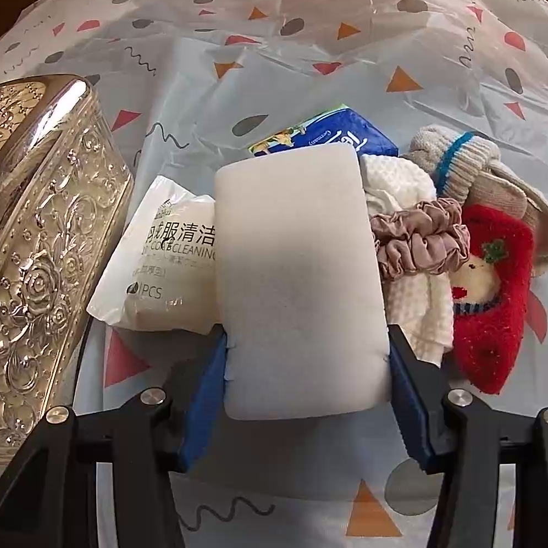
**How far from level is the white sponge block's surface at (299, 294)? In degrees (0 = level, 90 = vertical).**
14 degrees.

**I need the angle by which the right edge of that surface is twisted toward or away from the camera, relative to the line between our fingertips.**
Toward the camera by 5 degrees.

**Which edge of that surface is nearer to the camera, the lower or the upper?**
The lower edge.

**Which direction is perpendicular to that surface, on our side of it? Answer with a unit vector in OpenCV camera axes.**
x=-0.17, y=-0.20, z=-0.97

